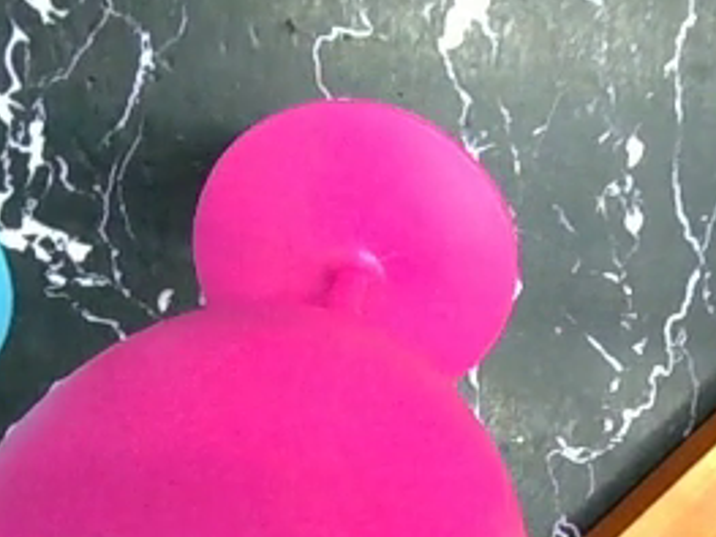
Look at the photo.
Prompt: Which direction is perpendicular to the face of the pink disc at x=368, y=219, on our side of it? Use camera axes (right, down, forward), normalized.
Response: (-0.08, 0.25, -0.96)

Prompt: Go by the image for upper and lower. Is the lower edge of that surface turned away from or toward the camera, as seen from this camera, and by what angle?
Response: away by 12°

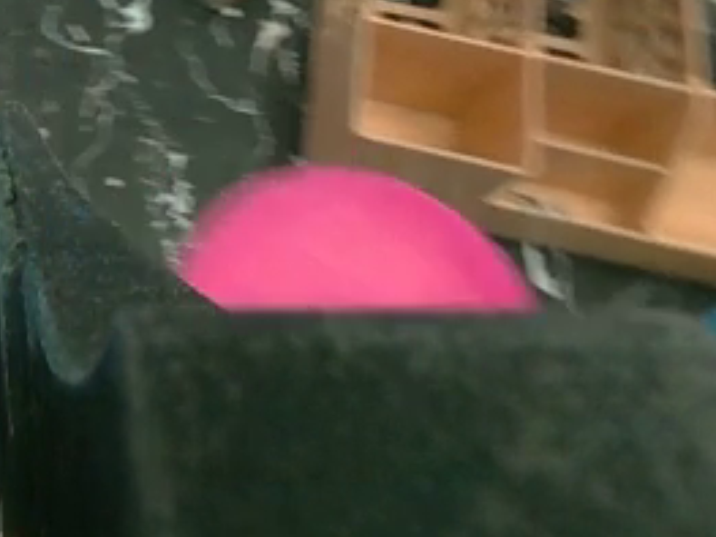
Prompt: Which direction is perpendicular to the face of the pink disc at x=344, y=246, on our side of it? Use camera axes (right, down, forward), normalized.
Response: (0.27, -0.22, -0.94)

